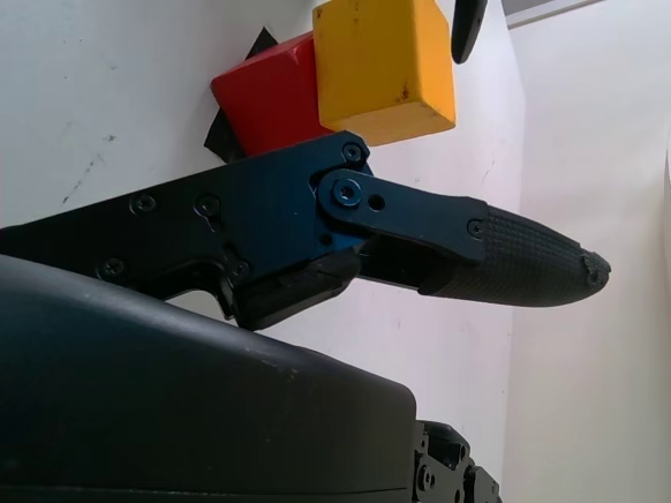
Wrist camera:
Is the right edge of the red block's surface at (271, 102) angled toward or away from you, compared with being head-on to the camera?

Toward.

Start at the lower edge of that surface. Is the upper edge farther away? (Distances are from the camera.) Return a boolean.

False

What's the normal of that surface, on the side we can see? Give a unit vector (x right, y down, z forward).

x=-0.42, y=0.56, z=-0.71

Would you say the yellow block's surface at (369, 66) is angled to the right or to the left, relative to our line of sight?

Left.

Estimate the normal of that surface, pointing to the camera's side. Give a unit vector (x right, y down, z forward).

x=-0.49, y=-0.03, z=-0.87

